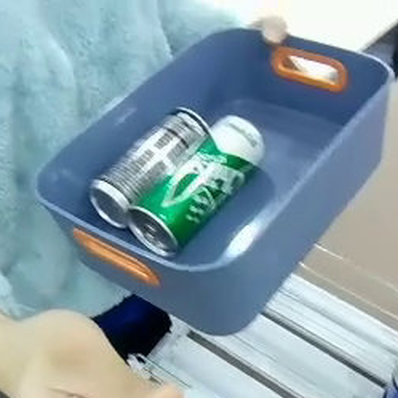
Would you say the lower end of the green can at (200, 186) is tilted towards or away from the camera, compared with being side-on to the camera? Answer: Towards the camera
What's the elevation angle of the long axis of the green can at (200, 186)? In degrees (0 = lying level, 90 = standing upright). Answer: 0 degrees
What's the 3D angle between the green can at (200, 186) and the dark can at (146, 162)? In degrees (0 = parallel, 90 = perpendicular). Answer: 2 degrees
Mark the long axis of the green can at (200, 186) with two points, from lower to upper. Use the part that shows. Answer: (145, 245) and (256, 127)
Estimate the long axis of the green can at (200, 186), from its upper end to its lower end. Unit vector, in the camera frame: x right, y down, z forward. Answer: x=-0.59, y=0.64, z=-0.49
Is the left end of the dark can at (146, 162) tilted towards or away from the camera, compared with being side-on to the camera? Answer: Towards the camera
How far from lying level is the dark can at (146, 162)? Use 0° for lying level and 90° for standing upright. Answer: 1 degree
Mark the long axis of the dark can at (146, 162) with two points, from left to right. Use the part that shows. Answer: (95, 210) and (199, 116)
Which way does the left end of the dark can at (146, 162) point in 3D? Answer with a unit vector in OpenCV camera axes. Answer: x=-0.62, y=0.62, z=-0.48
